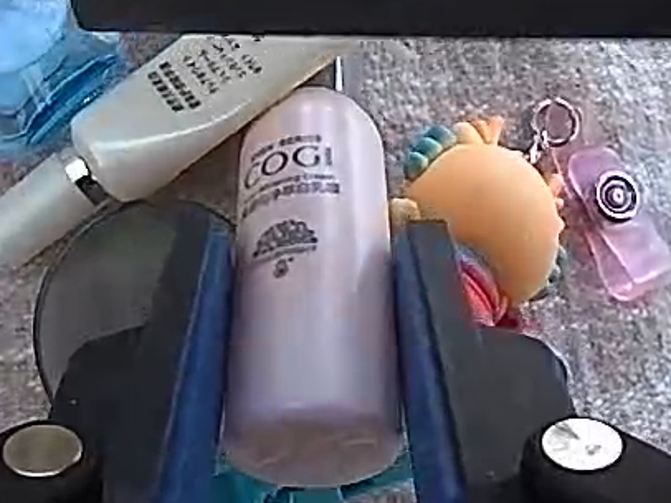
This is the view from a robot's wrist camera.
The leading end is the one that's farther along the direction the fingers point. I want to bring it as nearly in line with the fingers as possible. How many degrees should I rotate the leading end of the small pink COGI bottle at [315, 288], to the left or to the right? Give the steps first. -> Ends: upper [314, 88]; lower [317, 487]
Axis, lower to upper (right, down, forward): (-0.02, -0.83, 0.56)
Fingers: (-0.03, -0.50, 0.86)
Result: 0 degrees.
